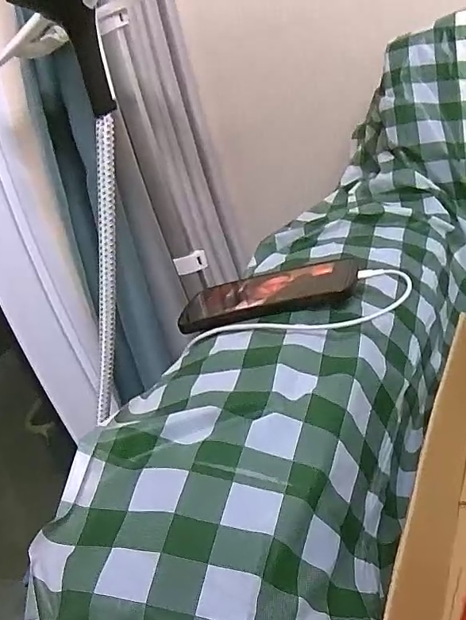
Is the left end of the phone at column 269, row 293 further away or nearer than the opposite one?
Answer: further away
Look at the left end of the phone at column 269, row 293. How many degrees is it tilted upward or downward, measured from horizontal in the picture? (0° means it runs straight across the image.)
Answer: down by 13 deg
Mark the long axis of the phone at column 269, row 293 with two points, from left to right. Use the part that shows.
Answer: column 176, row 316 and column 362, row 275
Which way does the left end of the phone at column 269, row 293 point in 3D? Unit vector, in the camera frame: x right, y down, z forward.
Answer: [-0.94, 0.20, 0.29]
